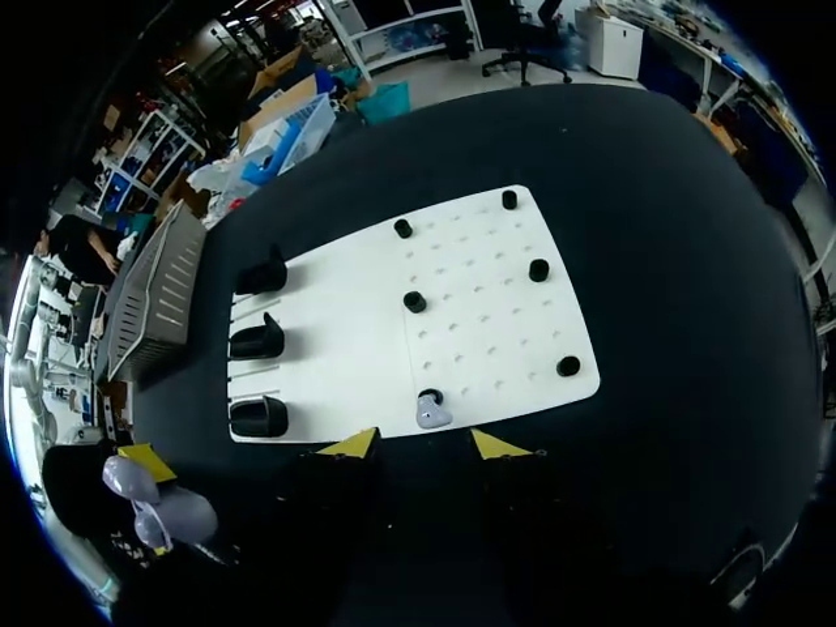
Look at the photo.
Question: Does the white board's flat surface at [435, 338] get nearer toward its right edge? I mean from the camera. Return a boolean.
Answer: true

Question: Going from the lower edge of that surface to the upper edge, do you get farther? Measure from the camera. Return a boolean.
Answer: true

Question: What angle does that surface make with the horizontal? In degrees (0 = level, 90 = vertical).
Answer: 1°

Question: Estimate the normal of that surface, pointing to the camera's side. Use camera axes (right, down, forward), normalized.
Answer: [-0.29, -0.30, -0.91]

